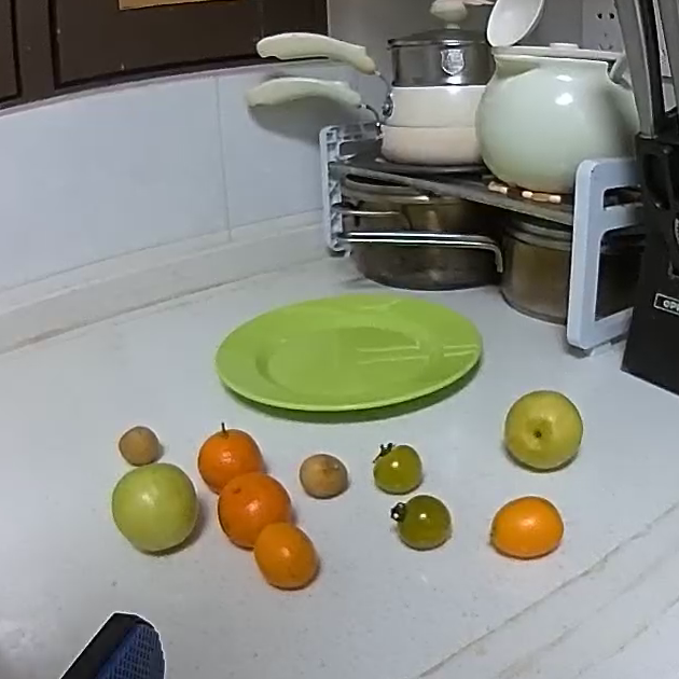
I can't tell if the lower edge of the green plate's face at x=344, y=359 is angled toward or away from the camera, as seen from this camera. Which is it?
Toward
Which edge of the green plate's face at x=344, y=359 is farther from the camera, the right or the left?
Left
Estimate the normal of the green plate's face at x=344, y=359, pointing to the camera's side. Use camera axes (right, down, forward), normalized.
[-0.09, -0.91, -0.41]
